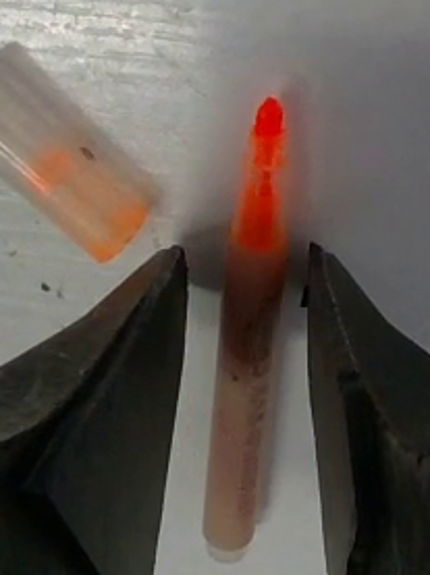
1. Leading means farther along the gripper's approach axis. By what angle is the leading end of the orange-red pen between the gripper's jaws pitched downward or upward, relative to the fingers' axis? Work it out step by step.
Ends: upper x=273, y=98; lower x=225, y=559
Axis, lower to upper (right, down, forward): (0.06, -0.83, -0.56)
Fingers: (0.05, -0.85, 0.52)
Result: 66 degrees upward
